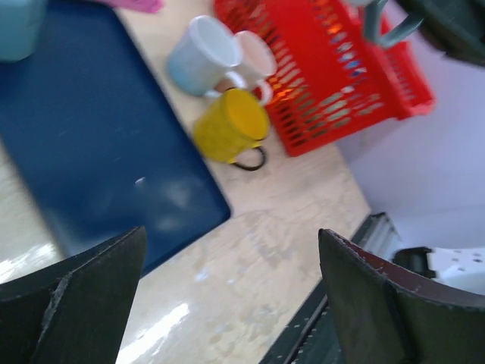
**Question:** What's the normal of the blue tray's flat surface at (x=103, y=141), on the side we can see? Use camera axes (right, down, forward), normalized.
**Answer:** x=0.64, y=-0.37, z=-0.67

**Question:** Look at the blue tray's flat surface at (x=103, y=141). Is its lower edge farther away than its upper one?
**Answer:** No.

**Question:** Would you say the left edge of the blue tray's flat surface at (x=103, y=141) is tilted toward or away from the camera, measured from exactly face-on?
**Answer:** Toward.

